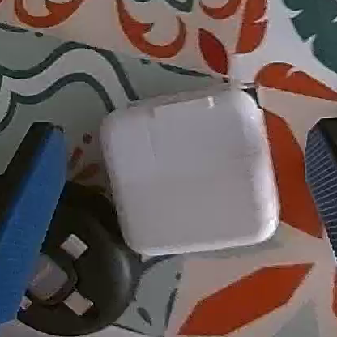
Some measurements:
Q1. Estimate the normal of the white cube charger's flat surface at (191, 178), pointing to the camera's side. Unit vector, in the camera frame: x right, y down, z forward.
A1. x=-0.20, y=0.27, z=-0.94

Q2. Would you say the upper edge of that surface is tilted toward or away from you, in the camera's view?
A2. Toward me.

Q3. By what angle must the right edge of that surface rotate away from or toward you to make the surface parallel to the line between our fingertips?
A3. Turn it 10 degrees away from me.

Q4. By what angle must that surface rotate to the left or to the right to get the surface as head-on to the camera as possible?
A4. Turn it 9 degrees to the right.

